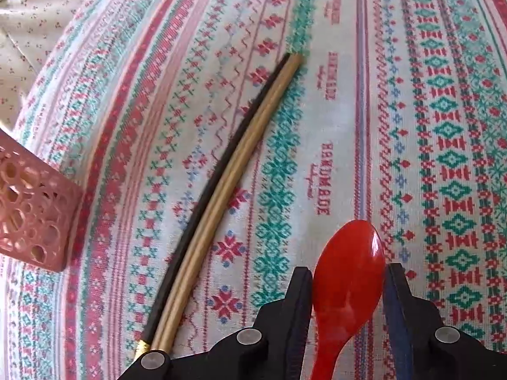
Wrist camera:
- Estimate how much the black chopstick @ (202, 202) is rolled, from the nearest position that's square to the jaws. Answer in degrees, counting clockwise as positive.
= 24
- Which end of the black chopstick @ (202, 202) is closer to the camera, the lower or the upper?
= Lower.
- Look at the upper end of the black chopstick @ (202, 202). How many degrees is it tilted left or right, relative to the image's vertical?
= 26 degrees right.
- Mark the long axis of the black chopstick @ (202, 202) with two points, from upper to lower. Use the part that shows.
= (289, 53) and (140, 360)
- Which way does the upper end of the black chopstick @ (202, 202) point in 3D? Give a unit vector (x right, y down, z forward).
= (0.43, -0.88, 0.22)
